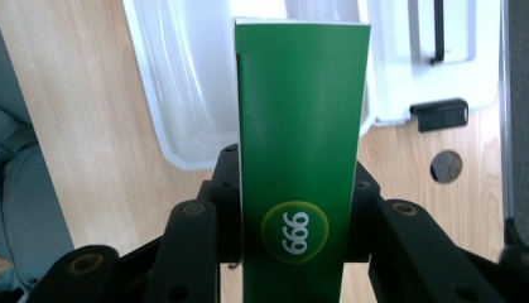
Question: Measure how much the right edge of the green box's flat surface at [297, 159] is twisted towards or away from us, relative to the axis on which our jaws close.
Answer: towards by 1°

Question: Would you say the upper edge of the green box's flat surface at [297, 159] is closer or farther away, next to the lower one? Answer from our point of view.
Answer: closer

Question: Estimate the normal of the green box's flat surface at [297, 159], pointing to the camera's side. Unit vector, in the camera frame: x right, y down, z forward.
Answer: [0.01, 0.29, -0.96]

